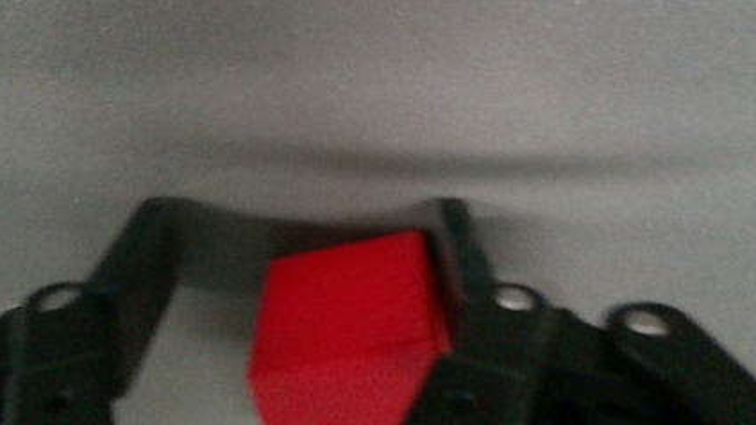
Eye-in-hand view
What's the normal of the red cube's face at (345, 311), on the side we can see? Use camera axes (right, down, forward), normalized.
[-0.23, -0.74, -0.63]

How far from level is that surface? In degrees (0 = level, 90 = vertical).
79°

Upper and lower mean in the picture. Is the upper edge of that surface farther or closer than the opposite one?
Farther

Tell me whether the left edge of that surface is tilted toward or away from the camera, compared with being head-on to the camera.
Away

